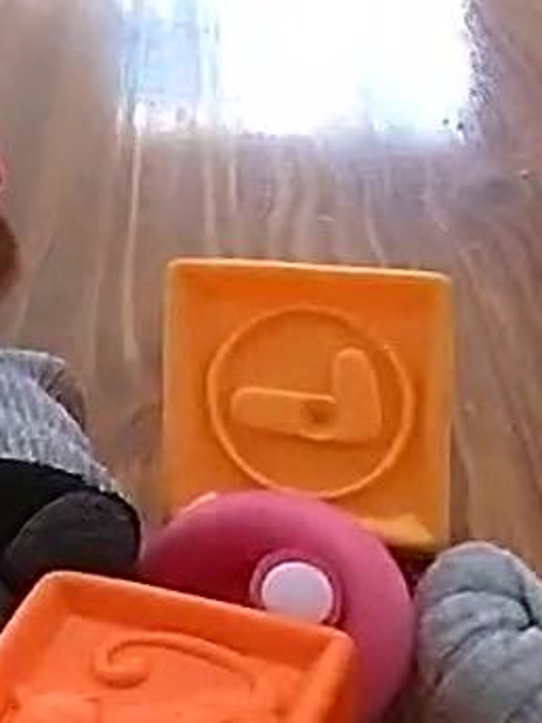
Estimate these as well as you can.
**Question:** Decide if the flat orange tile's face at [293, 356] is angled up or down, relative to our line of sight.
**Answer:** up

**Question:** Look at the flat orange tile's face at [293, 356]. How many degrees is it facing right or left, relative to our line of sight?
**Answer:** 7 degrees left

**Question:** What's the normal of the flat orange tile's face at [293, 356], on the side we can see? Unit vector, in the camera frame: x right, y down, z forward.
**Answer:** x=-0.13, y=-0.16, z=-0.98

